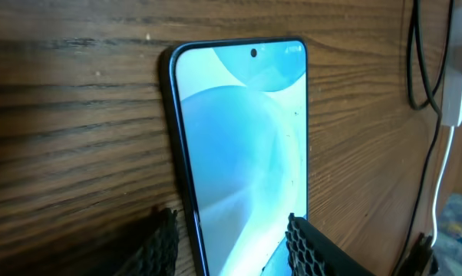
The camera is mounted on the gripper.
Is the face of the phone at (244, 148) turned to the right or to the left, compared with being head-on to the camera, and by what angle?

44 degrees right

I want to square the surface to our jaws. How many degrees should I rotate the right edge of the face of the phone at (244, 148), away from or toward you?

Turn it 41 degrees toward me

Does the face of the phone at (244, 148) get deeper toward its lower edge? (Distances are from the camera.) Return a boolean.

True

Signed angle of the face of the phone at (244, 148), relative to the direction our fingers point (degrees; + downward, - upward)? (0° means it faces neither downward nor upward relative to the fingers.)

-15

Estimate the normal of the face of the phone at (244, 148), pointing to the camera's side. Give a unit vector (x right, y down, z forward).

x=0.64, y=0.15, z=-0.75

